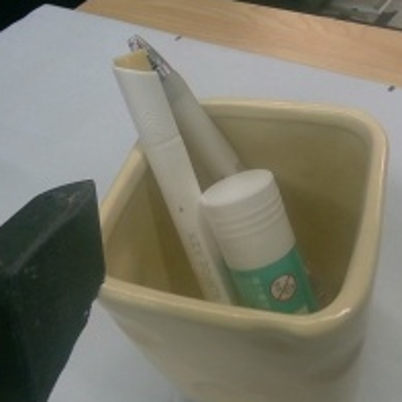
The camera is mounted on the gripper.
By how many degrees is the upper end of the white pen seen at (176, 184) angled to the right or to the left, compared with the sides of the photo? Left by 21 degrees.
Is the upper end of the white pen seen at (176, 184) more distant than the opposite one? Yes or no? No.
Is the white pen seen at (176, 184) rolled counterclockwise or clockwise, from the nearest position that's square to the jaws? CCW.
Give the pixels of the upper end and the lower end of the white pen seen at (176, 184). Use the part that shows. (127, 54) and (223, 306)
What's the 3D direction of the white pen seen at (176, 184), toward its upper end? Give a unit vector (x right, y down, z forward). (-0.32, -0.89, -0.32)
